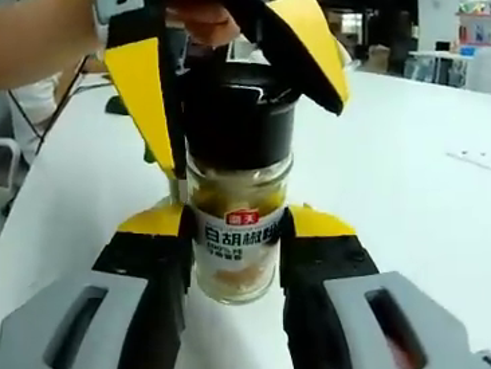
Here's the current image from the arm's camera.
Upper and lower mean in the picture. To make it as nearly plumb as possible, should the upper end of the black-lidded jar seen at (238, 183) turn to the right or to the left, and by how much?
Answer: turn it left by 2°
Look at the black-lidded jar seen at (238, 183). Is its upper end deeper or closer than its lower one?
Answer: closer
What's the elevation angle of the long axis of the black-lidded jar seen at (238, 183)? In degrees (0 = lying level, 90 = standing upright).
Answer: 87°
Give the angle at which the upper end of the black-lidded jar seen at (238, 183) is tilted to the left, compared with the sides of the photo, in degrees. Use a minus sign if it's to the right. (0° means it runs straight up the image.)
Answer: -1
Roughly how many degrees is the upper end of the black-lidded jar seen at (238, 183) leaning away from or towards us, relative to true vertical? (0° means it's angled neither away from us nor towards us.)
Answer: towards by 2°
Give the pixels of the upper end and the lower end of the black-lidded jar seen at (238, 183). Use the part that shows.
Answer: (241, 62) and (235, 302)
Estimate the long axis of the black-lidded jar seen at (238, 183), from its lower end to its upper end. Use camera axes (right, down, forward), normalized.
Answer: x=0.03, y=-0.84, z=-0.54
